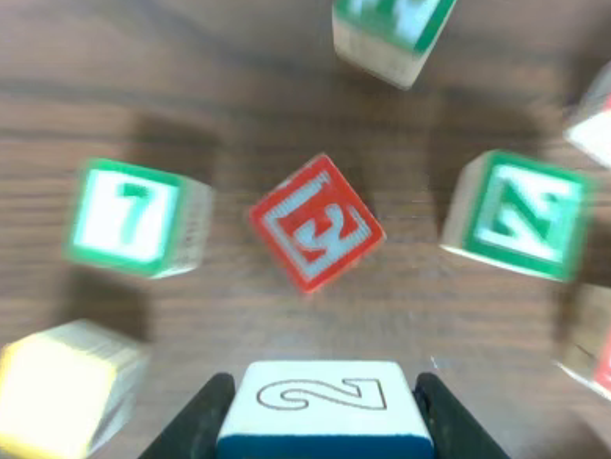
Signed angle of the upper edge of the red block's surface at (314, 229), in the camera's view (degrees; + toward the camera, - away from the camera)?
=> 0
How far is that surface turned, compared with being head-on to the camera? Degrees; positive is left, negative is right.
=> 3
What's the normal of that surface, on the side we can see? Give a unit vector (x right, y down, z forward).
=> x=-0.07, y=0.00, z=-1.00
